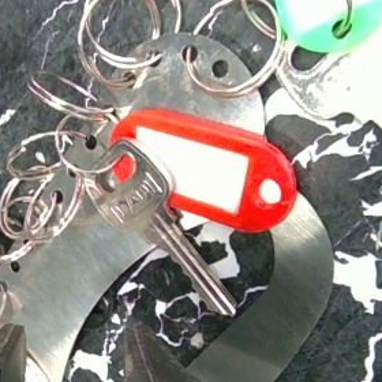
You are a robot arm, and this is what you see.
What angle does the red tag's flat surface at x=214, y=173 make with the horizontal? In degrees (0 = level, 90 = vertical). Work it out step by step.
Normal (right, down, forward): (-0.43, 0.17, -0.89)
Up: (-0.47, 0.13, -0.87)
Result: 4 degrees
